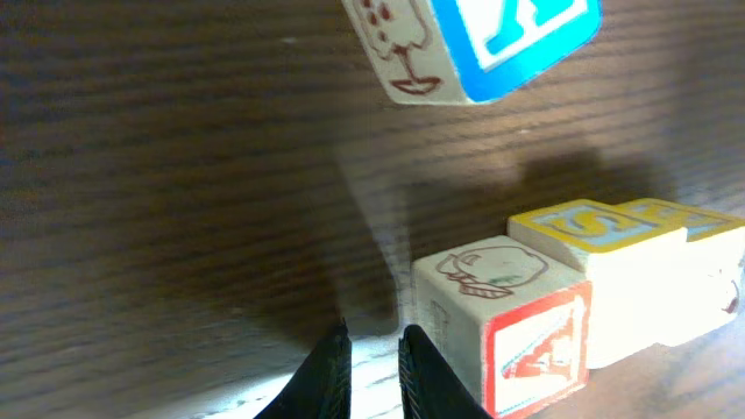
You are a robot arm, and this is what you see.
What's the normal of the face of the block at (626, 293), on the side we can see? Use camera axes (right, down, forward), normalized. x=0.35, y=0.23, z=-0.91
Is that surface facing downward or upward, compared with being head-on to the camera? Downward.
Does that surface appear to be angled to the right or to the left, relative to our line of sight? To the right.
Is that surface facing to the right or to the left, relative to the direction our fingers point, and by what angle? 21 degrees to the right.
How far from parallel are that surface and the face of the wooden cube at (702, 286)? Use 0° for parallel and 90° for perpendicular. 2 degrees.
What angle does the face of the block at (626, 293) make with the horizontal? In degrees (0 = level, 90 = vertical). 2 degrees.
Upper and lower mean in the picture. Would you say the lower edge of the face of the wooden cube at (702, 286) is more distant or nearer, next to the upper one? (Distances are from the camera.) More distant.
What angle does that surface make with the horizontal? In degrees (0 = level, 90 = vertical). 1 degree.
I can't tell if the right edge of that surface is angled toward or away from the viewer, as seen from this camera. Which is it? Away from the viewer.
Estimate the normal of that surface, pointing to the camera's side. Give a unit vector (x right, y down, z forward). x=0.35, y=0.27, z=-0.90
